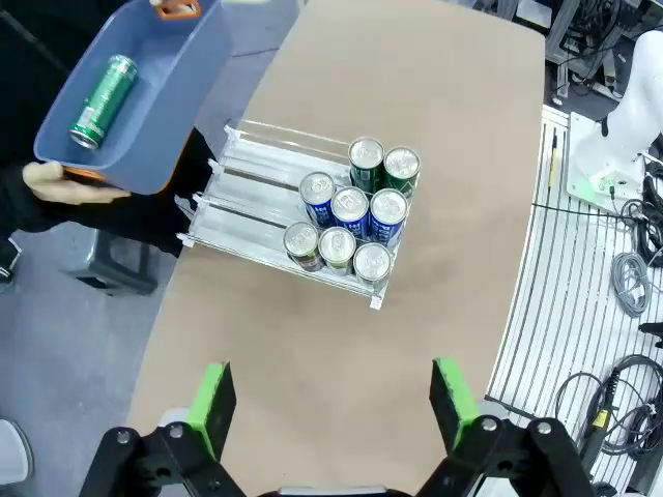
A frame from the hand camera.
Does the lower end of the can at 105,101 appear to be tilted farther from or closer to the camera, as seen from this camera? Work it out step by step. Ends: lower 83,146; upper 130,59
Axis, upper to lower (right, down, forward): [-0.25, 0.94, -0.23]
Result: closer
